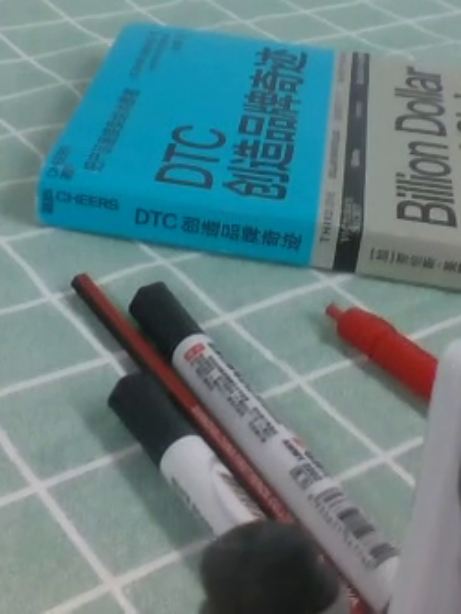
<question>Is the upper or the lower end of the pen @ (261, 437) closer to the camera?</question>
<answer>Lower.</answer>
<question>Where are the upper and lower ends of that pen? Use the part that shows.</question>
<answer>(138, 291) and (396, 597)</answer>
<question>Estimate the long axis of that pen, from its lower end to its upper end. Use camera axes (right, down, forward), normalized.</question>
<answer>[-0.51, -0.54, 0.66]</answer>
